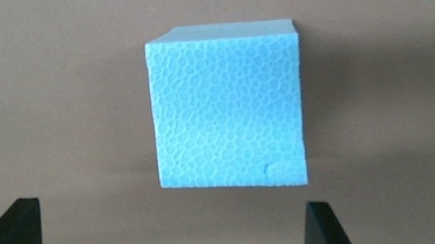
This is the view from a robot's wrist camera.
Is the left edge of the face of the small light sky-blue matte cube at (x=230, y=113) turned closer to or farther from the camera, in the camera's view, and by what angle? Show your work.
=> Normal (right, down, forward): (-0.11, 0.26, -0.96)
Result: 5° farther.
